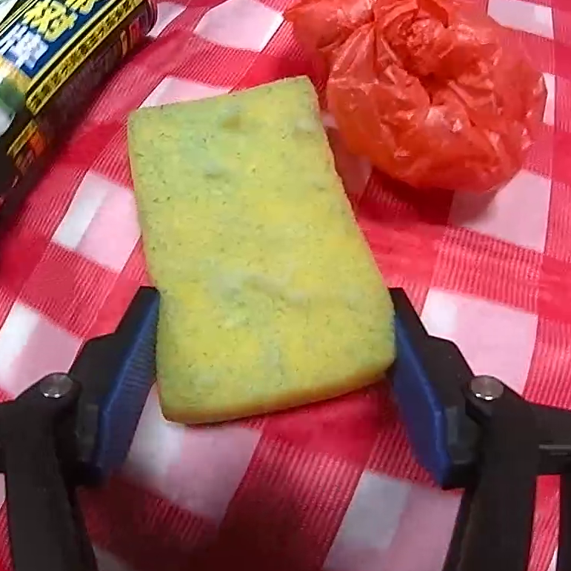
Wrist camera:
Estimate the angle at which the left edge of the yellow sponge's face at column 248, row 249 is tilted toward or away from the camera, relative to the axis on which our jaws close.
Away from the camera by 10°.
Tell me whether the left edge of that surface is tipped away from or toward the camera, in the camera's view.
Away from the camera.
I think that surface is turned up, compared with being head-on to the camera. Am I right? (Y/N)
Y
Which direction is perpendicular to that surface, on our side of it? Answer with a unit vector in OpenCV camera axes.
x=-0.13, y=-0.35, z=-0.93
